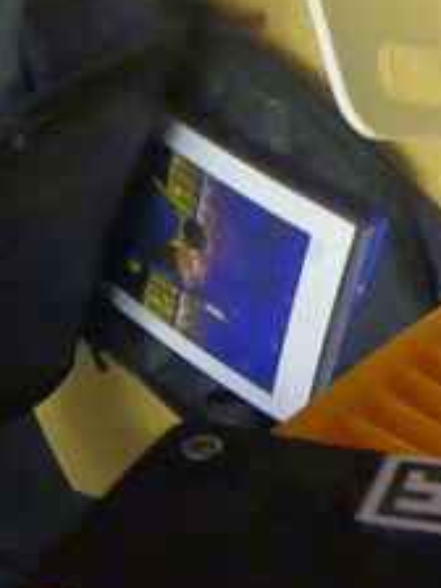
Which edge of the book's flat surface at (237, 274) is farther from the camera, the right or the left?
Left.

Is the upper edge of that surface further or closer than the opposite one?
Closer.

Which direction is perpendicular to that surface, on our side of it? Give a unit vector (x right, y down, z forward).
[-0.68, 0.29, -0.67]

